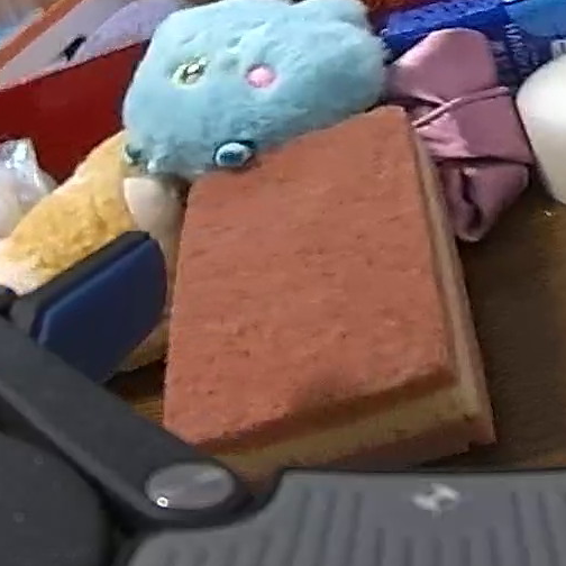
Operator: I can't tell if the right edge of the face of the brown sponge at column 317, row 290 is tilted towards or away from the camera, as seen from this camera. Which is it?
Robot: towards the camera
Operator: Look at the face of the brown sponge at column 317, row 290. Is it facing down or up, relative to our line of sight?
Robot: up
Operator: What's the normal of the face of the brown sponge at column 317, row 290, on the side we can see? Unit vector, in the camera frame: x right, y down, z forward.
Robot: (-0.45, -0.63, -0.64)
